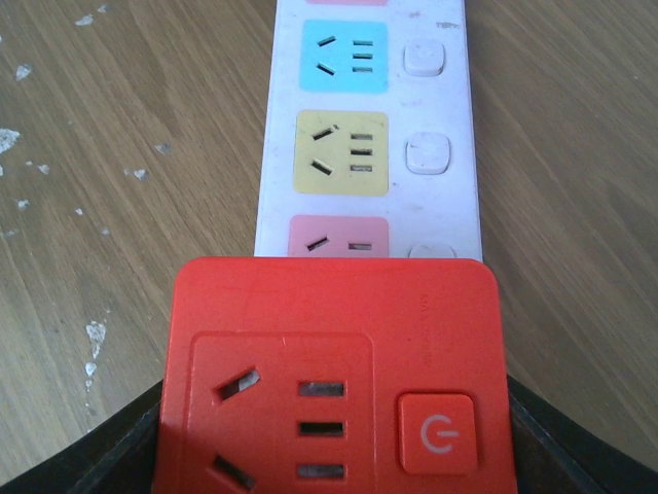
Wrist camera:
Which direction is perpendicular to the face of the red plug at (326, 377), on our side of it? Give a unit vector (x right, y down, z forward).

[-0.03, -0.26, -0.97]

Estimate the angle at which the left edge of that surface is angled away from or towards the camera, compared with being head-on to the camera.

2° away

